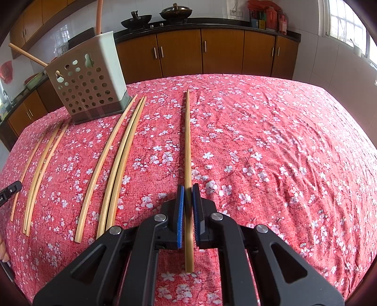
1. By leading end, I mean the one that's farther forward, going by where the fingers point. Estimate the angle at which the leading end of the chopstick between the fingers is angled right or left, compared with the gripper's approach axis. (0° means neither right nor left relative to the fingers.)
1 deg left
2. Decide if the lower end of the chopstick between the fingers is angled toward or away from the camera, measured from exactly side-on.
Toward the camera
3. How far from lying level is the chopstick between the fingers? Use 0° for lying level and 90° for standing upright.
2 deg
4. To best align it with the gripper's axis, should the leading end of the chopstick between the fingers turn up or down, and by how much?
Turn it 34 deg down
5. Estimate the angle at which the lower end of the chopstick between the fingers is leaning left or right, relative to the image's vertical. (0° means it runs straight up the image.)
1 deg right
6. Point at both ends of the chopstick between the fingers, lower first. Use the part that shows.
[189, 272] and [187, 89]
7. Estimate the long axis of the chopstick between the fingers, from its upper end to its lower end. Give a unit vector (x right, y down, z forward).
x=0.01, y=0.75, z=-0.66
